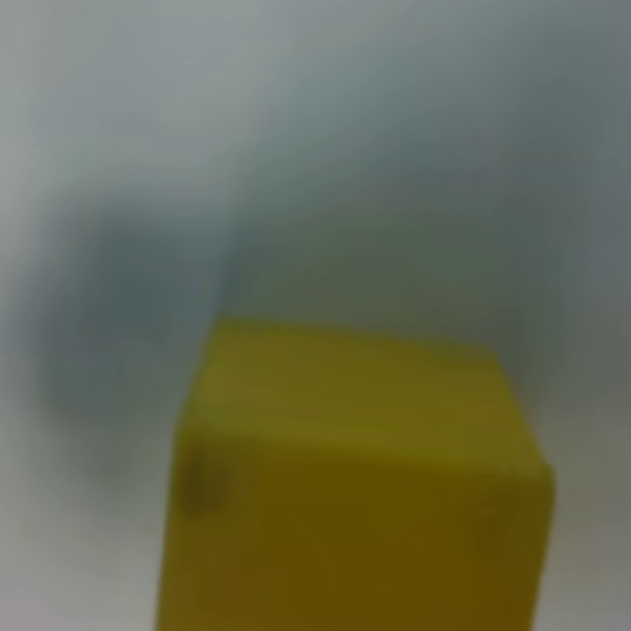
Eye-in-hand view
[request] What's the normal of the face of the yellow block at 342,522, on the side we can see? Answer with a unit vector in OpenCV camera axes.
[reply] [0.02, 0.22, -0.98]
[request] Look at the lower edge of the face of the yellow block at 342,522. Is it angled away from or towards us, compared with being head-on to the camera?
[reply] Away
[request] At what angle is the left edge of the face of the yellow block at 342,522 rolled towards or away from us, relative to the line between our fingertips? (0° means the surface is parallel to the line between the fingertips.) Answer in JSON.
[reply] {"direction": "away", "degrees": 4}
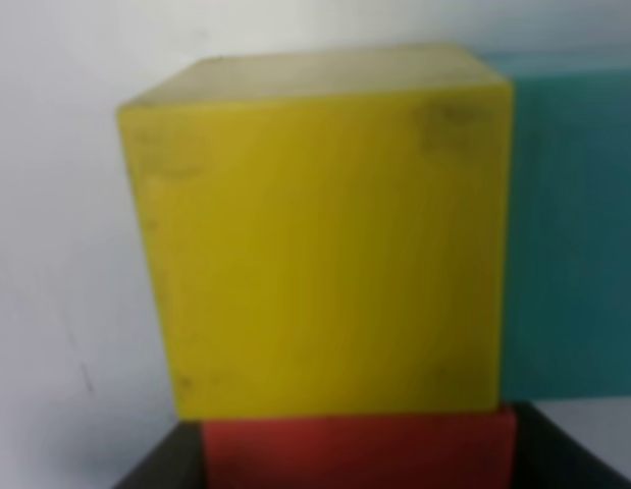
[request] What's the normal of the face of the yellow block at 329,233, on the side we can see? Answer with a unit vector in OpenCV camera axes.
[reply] [-0.06, 0.40, -0.91]
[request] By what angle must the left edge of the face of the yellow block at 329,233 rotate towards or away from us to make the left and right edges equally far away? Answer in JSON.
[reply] {"turn": "towards", "degrees": 2}
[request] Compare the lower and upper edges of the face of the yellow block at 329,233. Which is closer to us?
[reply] The upper edge
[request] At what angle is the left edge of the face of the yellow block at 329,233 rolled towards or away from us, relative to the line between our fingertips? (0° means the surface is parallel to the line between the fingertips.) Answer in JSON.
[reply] {"direction": "away", "degrees": 4}
